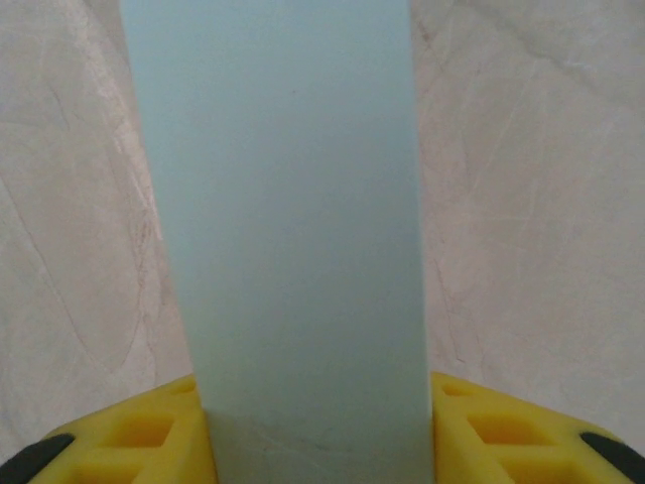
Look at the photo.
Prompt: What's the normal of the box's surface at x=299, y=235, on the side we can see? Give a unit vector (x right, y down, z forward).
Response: (-0.01, 0.21, -0.98)

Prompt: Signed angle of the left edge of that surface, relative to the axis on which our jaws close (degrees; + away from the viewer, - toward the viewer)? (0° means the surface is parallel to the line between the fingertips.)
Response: 1

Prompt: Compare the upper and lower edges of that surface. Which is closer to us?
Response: The upper edge.

